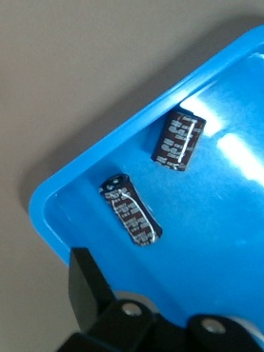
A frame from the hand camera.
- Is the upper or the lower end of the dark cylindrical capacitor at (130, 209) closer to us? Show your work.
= Ends: lower (152, 243); upper (110, 177)
Axis, upper to lower (right, down, forward): (0.46, 0.80, 0.37)
Result: Upper.
